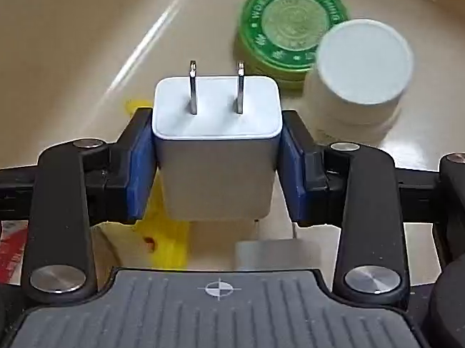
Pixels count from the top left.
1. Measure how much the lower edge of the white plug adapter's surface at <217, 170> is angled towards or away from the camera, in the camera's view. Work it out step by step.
Normal (right, down, forward): (0.03, 0.81, -0.58)
Result: Away by 54 degrees
